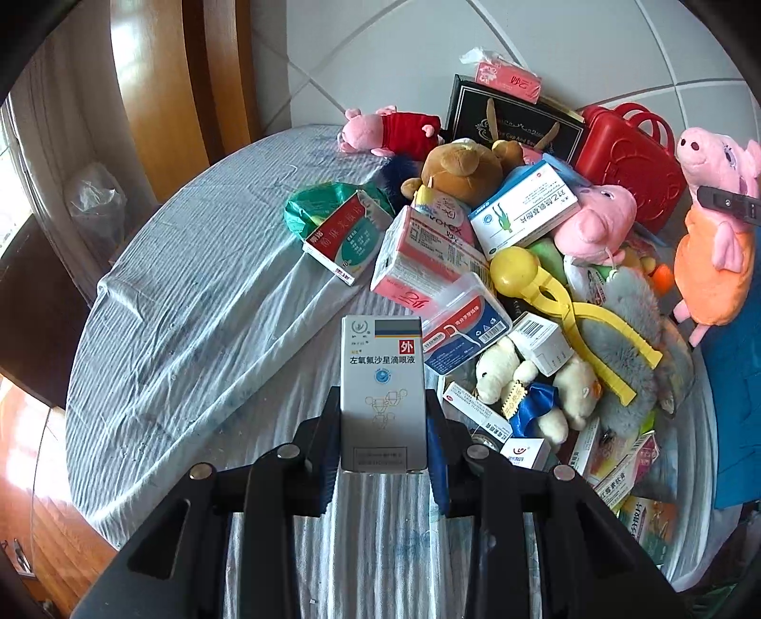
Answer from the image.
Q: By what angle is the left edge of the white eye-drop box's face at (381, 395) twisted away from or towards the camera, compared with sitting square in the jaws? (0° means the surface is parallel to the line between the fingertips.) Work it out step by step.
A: Normal (right, down, forward): x=-0.04, y=-0.35, z=-0.94
Line between the fingertips: x=1.00, y=0.01, z=0.01
Result: 3° away
